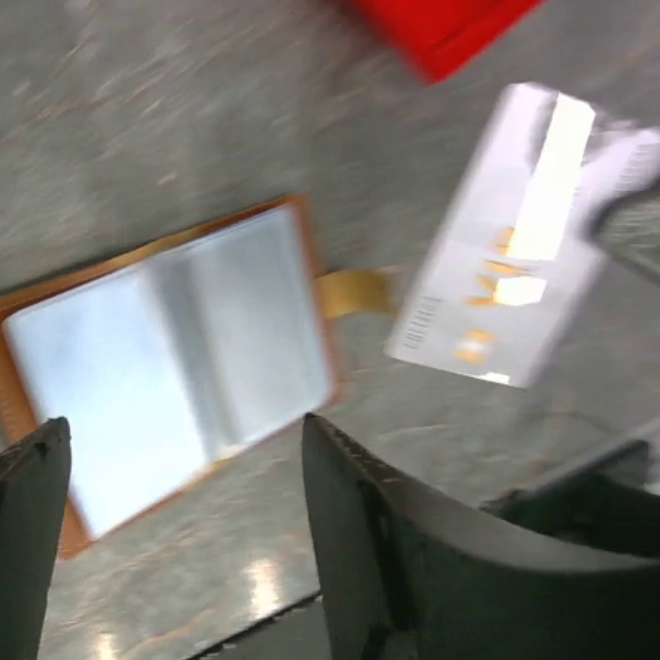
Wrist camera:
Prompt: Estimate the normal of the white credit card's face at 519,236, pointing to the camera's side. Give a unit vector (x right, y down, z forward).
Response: (0.27, 0.40, -0.88)

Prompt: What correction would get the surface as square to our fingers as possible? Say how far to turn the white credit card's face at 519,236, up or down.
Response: Turn it 23° down.

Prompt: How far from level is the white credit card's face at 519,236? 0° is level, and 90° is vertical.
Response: 31°.

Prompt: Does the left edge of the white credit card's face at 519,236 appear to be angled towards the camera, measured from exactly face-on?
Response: Yep.

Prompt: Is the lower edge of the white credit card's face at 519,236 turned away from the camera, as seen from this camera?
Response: Yep.

